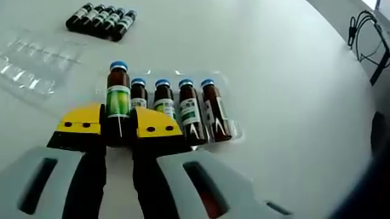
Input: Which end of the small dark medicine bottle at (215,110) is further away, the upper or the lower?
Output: Upper
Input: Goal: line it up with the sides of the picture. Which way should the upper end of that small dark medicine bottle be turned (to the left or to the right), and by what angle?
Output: Turn it 15 deg right
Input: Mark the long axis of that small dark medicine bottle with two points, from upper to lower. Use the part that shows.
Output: (205,79) and (222,142)
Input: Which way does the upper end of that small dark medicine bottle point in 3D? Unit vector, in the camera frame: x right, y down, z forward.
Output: [-0.21, -0.88, 0.42]
